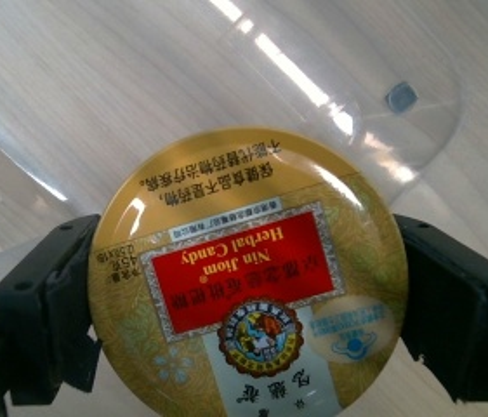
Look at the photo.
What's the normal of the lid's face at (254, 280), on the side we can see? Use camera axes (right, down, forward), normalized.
(0.09, 0.04, -1.00)
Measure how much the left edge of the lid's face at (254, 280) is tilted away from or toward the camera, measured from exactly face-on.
6 deg toward
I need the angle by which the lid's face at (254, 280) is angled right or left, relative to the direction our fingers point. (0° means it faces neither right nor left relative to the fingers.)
1 deg left
